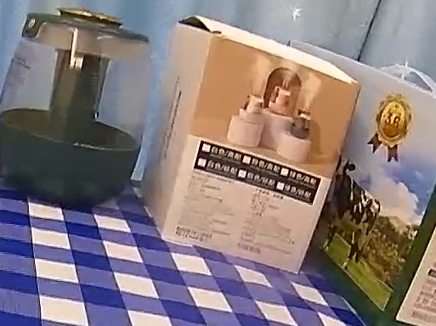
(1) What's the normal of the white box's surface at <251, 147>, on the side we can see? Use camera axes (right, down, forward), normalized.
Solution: (0.23, 0.26, -0.94)
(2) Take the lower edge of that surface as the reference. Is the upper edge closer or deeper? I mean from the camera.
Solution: closer
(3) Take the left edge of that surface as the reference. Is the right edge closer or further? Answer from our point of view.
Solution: further
